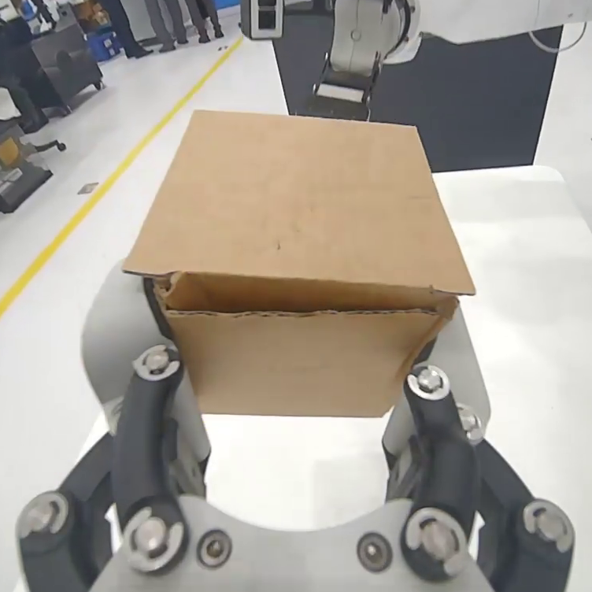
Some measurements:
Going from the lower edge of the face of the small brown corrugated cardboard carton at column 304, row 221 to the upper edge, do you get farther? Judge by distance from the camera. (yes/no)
Yes
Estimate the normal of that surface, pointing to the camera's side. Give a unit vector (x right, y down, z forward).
(0.06, -0.61, -0.79)
